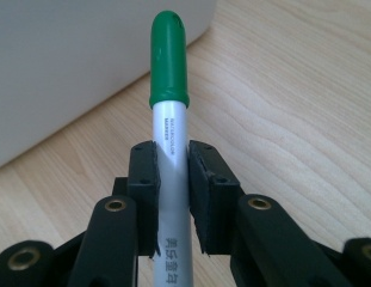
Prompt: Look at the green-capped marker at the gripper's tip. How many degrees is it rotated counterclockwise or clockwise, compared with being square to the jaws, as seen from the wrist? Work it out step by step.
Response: Ends: upper column 169, row 11; lower column 174, row 286
Axis, lower to upper (right, down, forward): x=-0.03, y=-0.97, z=0.25
Fingers: x=-0.14, y=-0.29, z=0.95
Result: 0°

